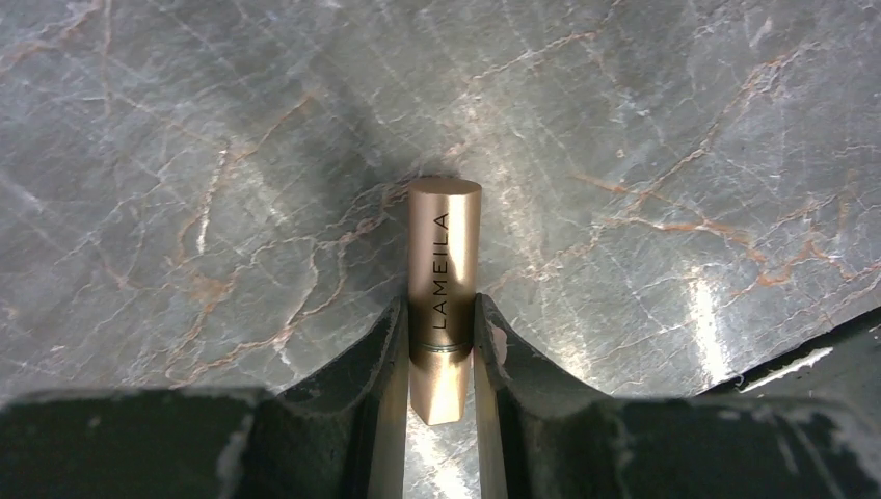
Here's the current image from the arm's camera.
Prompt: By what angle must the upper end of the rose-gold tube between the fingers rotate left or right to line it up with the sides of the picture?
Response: turn it left by 1 deg

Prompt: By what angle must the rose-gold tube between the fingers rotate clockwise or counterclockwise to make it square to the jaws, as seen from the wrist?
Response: turn it counterclockwise by 2 deg

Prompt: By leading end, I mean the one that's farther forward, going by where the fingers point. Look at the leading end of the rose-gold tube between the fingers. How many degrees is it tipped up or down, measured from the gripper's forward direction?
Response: up by 59 deg

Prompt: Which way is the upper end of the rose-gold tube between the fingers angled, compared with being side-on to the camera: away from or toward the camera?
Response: toward the camera

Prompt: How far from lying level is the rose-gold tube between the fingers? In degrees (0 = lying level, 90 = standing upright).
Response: 1 deg

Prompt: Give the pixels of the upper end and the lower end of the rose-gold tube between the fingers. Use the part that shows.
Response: [445, 178] and [439, 424]

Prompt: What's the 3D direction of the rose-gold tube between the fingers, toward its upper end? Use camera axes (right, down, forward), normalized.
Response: x=0.02, y=-0.94, z=-0.33

